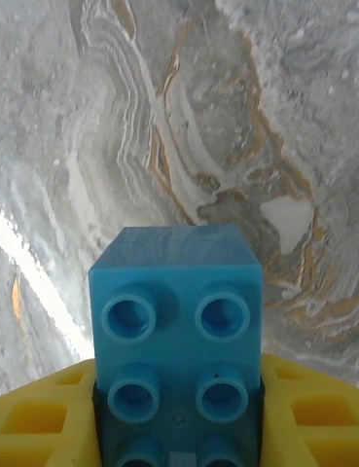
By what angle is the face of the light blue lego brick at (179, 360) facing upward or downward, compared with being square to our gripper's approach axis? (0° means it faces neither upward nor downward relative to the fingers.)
17° upward.

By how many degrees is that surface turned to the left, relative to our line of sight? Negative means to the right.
0

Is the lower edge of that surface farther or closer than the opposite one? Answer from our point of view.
Farther.

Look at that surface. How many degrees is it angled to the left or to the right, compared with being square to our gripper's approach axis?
1° to the left.

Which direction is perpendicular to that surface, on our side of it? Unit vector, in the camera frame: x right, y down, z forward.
[0.00, 0.14, -0.99]

